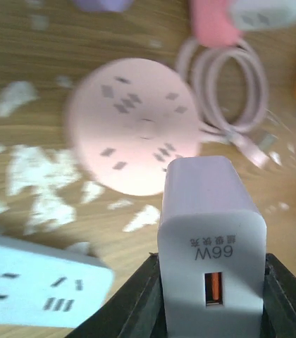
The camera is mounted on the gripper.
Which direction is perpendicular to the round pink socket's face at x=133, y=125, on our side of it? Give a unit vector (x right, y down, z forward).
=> x=0.45, y=0.12, z=-0.89
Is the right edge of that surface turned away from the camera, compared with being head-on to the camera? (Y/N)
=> Y
